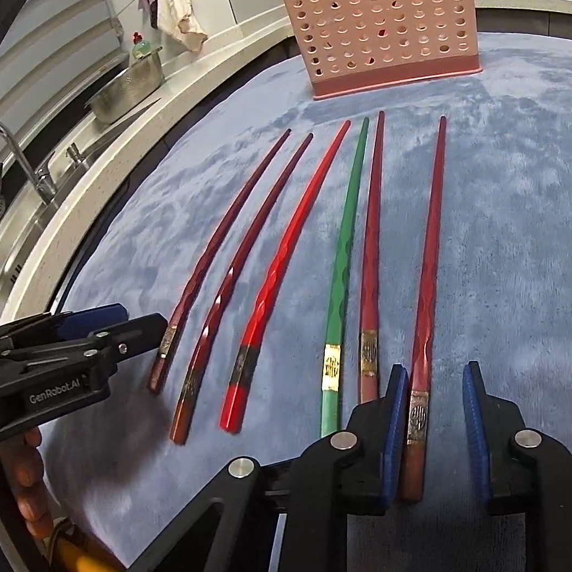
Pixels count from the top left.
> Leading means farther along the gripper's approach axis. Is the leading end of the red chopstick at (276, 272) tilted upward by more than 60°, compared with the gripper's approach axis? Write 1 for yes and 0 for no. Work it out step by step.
Ends: upper (349, 121); lower (228, 431)
Axis, lower to upper (right, down, forward): (0.30, -0.81, 0.50)
Fingers: (0.42, -0.24, 0.88)
Result: 0
